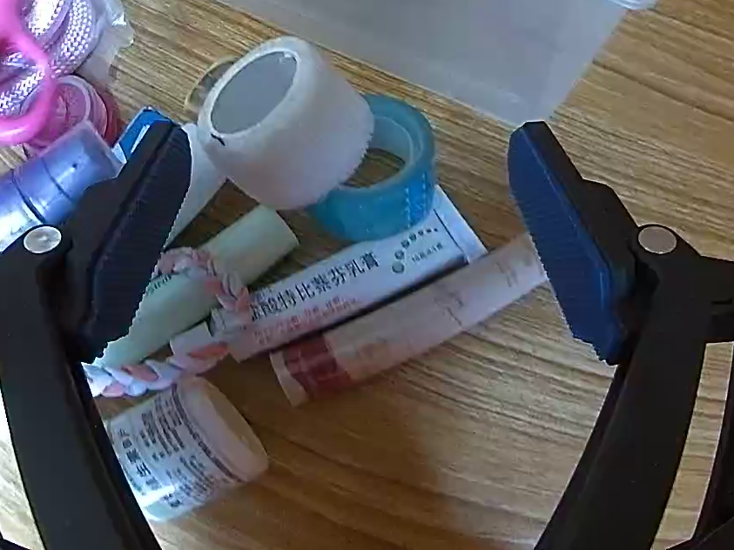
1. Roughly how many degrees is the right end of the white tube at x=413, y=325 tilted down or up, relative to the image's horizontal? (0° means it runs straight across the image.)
26° up
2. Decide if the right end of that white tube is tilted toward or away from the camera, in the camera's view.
away
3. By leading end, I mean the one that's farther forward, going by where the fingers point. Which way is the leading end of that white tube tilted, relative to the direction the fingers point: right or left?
right
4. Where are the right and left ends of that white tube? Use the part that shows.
x=540, y=254 and x=279, y=383
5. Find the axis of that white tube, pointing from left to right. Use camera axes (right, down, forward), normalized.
x=0.89, y=-0.41, z=0.21
